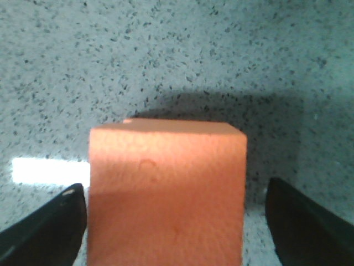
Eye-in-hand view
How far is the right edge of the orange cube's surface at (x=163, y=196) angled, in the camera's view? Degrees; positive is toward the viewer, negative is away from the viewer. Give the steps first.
Normal (right, down, forward): (-0.02, 0.07, -1.00)
Result: 4
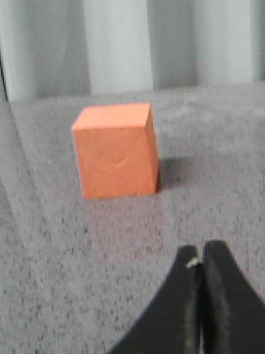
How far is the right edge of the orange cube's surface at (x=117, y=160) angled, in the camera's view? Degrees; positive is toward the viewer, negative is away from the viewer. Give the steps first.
Normal (right, down, forward): (-0.10, 0.40, -0.91)
Result: 8
